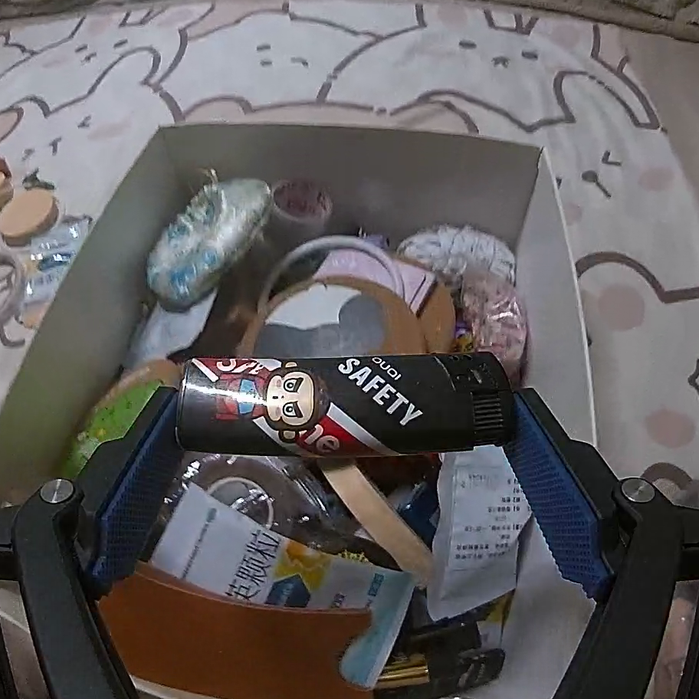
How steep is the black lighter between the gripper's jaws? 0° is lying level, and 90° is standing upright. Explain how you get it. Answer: Ends: right (513, 393); left (177, 411)
Axis, left to right (right, down, forward): x=1.00, y=-0.05, z=0.02
Up: x=-0.03, y=-0.44, z=-0.90
Result: 1°
